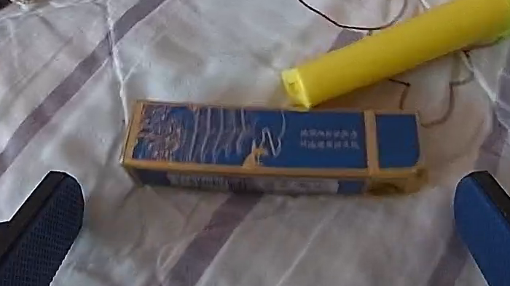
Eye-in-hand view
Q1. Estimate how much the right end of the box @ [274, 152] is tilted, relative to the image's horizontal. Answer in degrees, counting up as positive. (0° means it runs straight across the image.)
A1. -2

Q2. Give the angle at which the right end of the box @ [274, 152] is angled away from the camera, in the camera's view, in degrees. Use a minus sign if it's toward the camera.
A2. -2

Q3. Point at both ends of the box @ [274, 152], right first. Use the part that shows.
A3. [425, 154] and [123, 142]

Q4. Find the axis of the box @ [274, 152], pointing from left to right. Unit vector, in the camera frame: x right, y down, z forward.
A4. x=1.00, y=0.05, z=-0.07

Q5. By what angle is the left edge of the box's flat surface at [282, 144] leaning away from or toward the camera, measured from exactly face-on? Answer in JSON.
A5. {"direction": "none", "degrees": 0}

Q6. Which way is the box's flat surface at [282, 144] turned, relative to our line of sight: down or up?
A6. up

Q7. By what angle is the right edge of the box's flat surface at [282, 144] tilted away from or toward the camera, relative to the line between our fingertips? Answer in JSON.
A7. {"direction": "toward", "degrees": 3}

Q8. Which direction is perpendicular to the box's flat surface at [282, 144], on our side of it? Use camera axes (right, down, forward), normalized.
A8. x=-0.05, y=-0.42, z=-0.91

